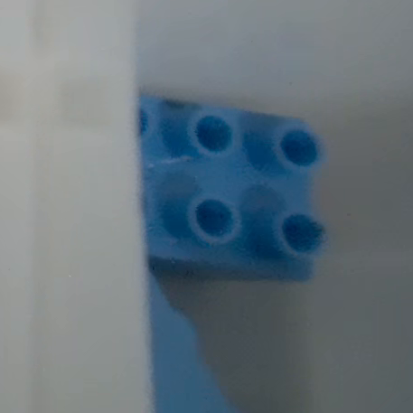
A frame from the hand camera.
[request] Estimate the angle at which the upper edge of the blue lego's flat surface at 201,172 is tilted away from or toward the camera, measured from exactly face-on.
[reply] away from the camera by 3 deg
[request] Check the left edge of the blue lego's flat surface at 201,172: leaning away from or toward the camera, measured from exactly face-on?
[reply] toward the camera
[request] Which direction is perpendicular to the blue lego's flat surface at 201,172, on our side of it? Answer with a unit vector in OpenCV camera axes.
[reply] (0.69, 0.00, -0.72)
